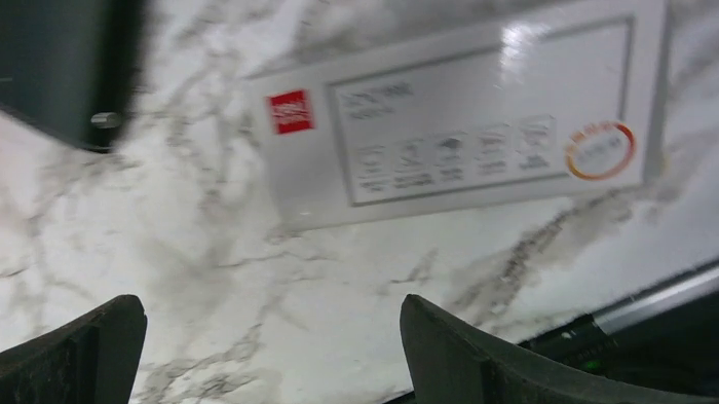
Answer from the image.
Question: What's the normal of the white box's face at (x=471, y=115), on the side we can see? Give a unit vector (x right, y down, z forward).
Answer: x=-0.05, y=0.43, z=-0.90

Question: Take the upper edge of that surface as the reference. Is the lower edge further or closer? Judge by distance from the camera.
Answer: Further

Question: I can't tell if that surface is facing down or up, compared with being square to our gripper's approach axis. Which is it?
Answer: Up

